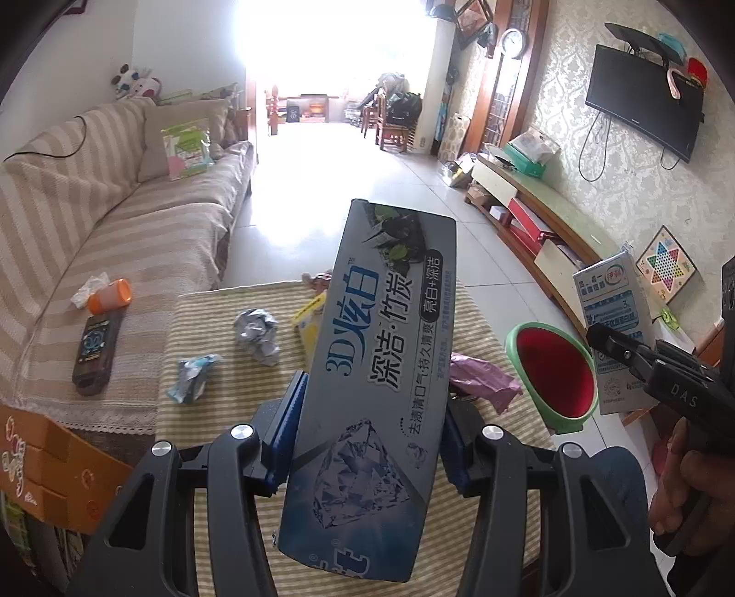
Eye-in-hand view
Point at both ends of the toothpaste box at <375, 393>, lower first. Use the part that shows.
<343, 575> and <402, 204>

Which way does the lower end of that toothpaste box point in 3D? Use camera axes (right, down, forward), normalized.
[-0.16, 0.90, -0.41]

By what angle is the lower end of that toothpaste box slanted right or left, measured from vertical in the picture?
9 degrees left

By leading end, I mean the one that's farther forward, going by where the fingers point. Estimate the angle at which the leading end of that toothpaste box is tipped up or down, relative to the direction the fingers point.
53 degrees up

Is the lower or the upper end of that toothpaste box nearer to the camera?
lower

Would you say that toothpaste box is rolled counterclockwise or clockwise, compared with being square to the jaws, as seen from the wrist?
clockwise

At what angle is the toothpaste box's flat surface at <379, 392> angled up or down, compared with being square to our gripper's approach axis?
37 degrees up

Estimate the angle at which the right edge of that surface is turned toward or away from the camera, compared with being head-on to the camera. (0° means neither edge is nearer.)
5 degrees away

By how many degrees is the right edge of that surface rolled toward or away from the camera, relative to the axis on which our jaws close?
2 degrees away

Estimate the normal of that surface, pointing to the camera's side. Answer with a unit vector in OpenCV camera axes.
[0.04, -0.40, -0.91]

